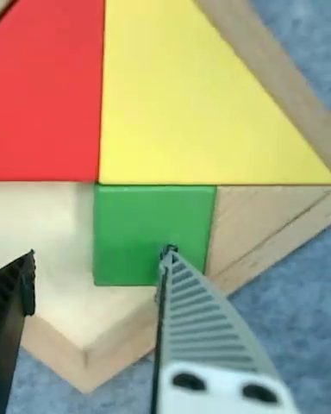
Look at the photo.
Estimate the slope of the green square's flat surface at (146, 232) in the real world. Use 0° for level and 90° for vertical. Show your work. Normal (right, down, forward): (0.21, 0.40, -0.89)
Up: (0.21, 0.38, -0.90)
Result: 1°
